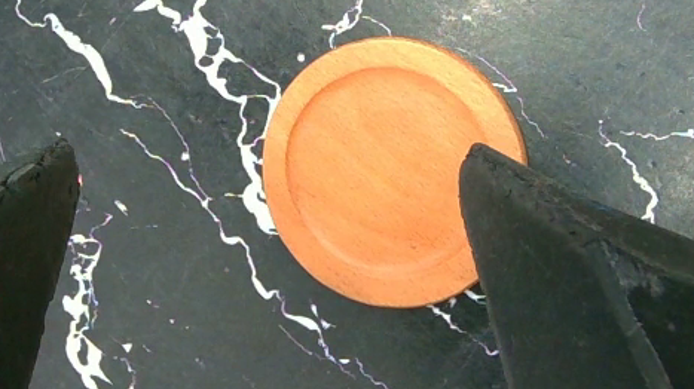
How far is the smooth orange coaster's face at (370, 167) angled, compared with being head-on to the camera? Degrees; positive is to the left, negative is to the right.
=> 14
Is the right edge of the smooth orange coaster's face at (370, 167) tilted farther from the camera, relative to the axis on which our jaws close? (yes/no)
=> no
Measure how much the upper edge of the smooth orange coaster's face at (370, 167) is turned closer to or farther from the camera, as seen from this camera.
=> closer by 6 degrees
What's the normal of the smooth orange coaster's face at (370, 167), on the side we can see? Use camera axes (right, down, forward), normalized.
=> [-0.28, 0.14, -0.95]
